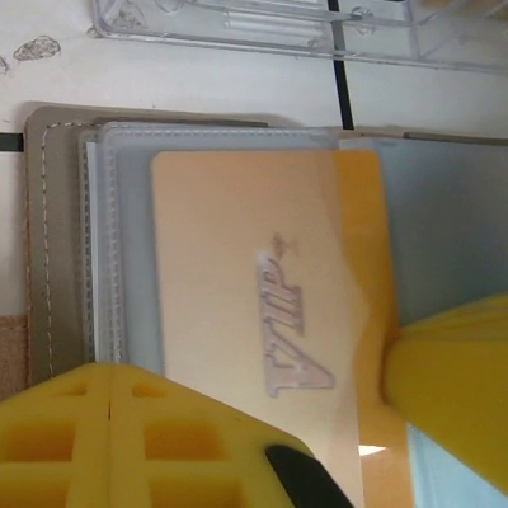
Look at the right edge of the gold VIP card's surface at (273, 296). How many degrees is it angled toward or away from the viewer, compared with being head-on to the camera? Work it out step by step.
Normal (right, down, forward): [0.51, -0.07, -0.86]
Result: Away from the viewer by 32 degrees.
